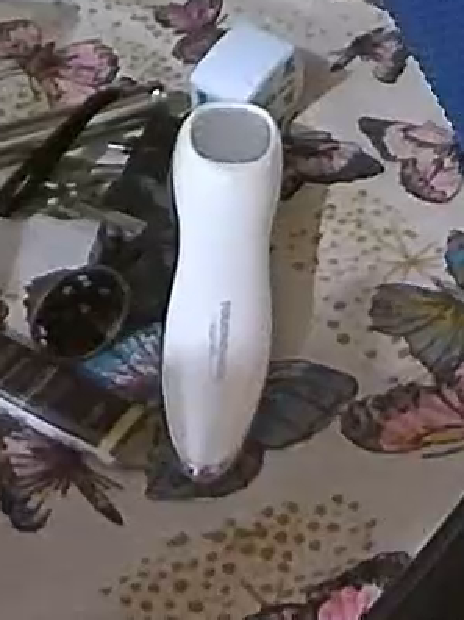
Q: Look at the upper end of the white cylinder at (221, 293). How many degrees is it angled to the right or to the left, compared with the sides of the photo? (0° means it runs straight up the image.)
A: 4 deg to the right.
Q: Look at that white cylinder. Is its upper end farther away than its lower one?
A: Yes.
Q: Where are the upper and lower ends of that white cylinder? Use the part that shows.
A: (229, 103) and (204, 480)
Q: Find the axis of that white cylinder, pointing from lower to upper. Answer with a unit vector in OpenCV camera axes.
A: x=0.01, y=-0.88, z=0.48
